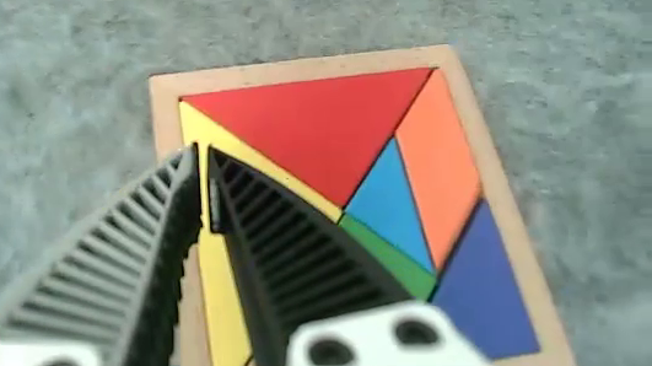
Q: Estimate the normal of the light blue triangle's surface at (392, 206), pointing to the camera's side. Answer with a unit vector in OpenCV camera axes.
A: [0.19, -0.31, -0.93]
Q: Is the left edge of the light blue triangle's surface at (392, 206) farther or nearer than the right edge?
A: Nearer
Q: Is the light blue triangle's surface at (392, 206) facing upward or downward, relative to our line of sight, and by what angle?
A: Up by 17 deg
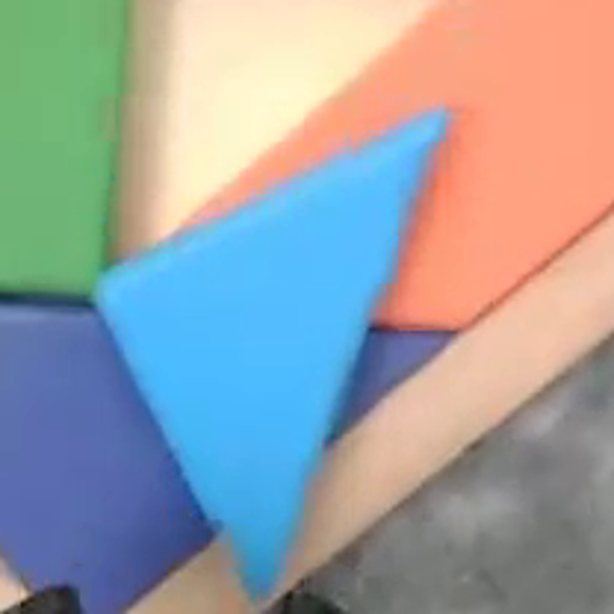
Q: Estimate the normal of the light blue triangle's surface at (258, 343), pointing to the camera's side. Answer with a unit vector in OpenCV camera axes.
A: [0.07, 0.17, -0.98]
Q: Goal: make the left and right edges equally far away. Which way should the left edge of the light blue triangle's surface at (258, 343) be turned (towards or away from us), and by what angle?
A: Turn it away from us by 2 deg
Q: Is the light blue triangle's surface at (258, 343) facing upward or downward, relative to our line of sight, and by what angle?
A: Down by 12 deg
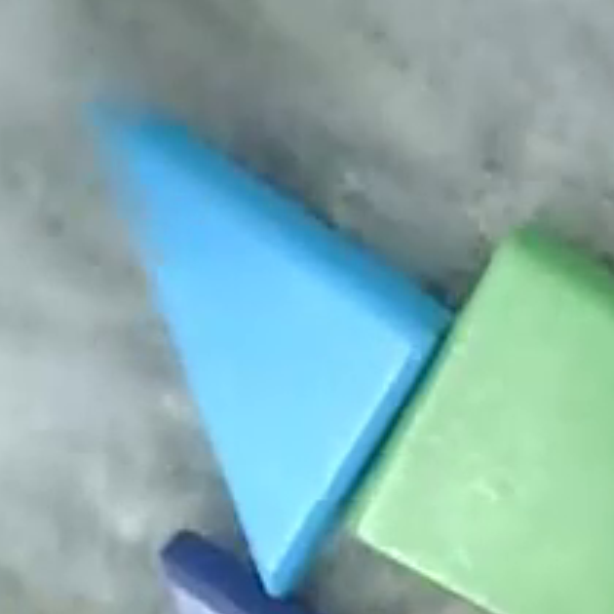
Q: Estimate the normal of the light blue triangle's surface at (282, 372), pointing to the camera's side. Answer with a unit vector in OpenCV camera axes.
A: [-0.37, 0.20, -0.91]
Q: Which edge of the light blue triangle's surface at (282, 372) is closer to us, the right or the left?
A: Right
